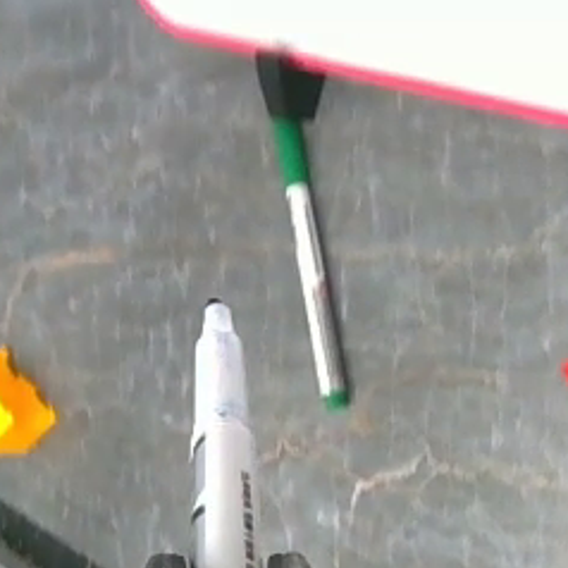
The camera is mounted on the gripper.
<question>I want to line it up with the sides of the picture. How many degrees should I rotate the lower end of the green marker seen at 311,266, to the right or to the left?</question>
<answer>turn it 10° left</answer>
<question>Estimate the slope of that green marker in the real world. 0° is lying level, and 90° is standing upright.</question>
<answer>1°</answer>
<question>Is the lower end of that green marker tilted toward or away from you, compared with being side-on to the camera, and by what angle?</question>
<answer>14° toward</answer>
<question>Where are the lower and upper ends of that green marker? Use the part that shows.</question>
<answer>337,410 and 284,116</answer>
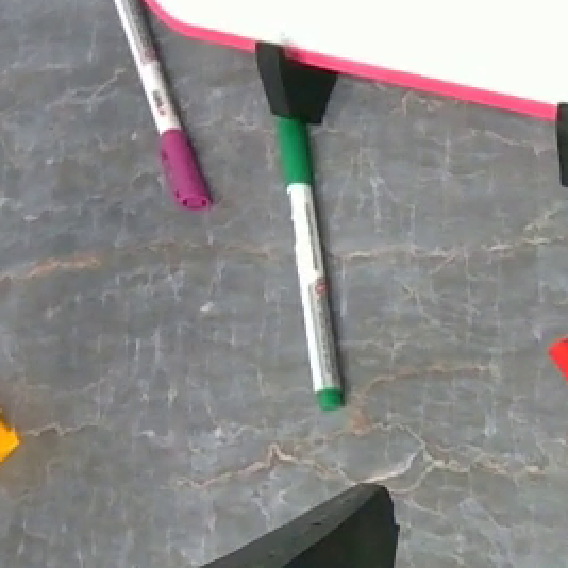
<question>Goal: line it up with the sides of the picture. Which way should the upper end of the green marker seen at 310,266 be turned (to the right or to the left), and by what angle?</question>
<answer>turn it 8° right</answer>
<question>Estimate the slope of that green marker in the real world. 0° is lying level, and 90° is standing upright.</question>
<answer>0°</answer>
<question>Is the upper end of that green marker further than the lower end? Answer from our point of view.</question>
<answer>yes</answer>
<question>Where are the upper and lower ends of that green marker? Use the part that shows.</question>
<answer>291,117 and 330,408</answer>
